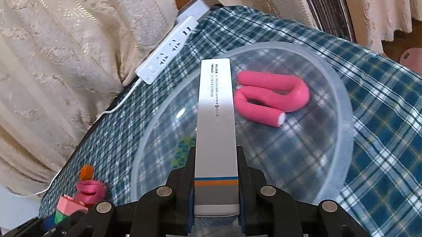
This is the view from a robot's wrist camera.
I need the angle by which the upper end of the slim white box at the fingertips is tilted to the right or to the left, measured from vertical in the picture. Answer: 0°
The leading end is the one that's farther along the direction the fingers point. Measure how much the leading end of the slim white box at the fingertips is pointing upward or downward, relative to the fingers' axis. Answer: 33° up
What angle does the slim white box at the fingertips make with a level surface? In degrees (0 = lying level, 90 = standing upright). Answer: 3°
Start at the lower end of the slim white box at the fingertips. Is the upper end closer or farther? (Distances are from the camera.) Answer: Farther
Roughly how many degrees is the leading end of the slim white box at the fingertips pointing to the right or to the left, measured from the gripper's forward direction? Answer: 1° left
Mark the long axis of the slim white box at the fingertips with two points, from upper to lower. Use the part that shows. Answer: column 216, row 58 and column 217, row 216
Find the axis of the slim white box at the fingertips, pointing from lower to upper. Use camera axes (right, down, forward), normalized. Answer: (0.02, -0.80, 0.60)
